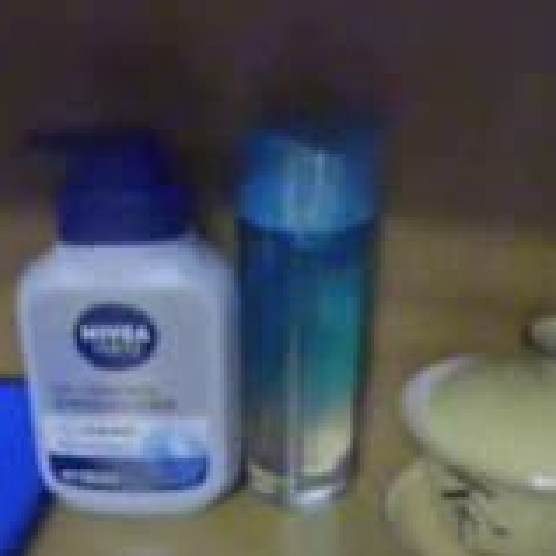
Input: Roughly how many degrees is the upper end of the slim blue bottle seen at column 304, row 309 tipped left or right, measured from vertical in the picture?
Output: Right by 1 degree
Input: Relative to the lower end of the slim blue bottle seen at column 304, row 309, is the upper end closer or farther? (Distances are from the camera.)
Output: Closer
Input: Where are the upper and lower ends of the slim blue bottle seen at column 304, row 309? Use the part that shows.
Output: column 307, row 117 and column 301, row 505
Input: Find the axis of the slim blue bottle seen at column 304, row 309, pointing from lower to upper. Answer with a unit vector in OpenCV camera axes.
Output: (0.00, -0.91, -0.41)
